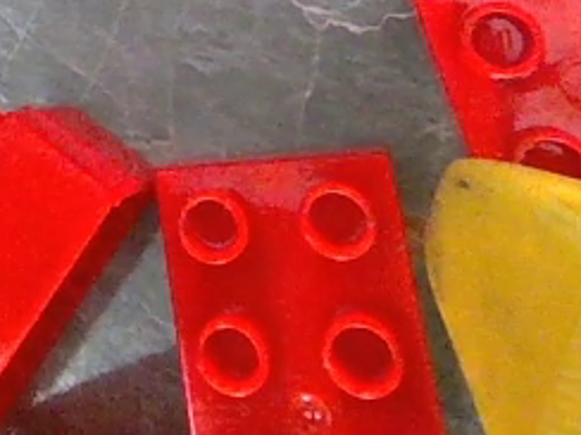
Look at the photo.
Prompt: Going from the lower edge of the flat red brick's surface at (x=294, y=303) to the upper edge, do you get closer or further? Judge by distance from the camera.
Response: closer

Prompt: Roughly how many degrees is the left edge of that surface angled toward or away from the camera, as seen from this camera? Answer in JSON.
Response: {"direction": "away", "degrees": 4}

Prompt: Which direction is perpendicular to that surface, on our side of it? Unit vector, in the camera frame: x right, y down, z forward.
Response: x=-0.06, y=0.11, z=-0.99

